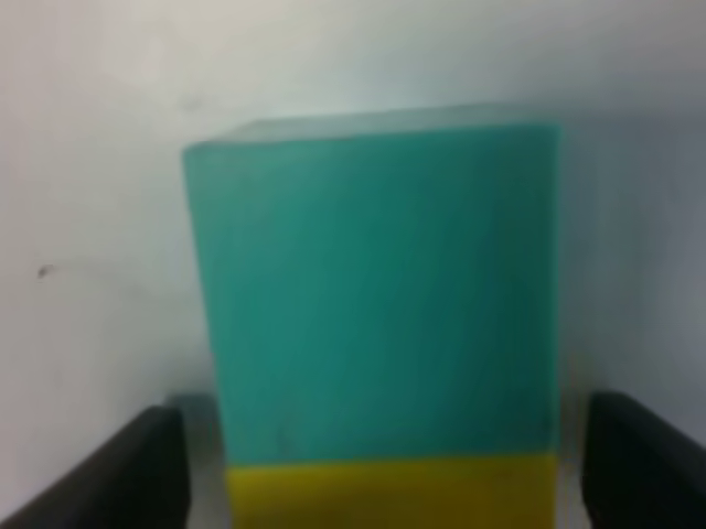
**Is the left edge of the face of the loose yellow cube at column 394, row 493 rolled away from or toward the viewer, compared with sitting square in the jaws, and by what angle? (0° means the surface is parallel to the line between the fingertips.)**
Away by 2°.

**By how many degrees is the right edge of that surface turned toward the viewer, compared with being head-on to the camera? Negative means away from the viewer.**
-3

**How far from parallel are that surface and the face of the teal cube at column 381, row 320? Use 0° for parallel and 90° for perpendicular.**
1°.

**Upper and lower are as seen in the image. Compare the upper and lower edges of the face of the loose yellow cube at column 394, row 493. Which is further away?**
Lower.

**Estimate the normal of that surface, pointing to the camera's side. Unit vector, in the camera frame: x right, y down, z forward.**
[-0.01, 0.26, -0.97]

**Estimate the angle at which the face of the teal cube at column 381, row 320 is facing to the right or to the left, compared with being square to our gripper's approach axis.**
Left by 2°.

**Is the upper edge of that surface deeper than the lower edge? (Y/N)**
N

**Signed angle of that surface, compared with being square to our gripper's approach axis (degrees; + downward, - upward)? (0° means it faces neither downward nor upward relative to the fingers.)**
-7

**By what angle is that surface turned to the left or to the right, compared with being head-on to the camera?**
Right by 2°.

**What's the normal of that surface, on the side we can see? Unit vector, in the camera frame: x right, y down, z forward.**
[-0.01, 0.28, -0.96]

